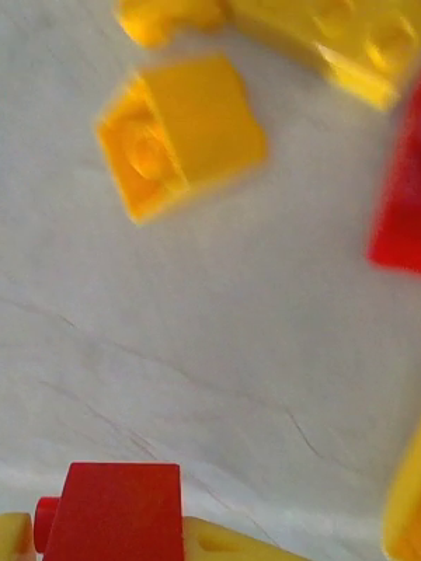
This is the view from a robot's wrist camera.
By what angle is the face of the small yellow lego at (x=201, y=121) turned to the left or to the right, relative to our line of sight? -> right by 35°
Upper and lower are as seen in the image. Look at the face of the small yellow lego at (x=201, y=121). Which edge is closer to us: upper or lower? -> lower
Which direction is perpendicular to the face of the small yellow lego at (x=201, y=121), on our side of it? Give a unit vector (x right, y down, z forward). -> x=0.55, y=-0.18, z=-0.81
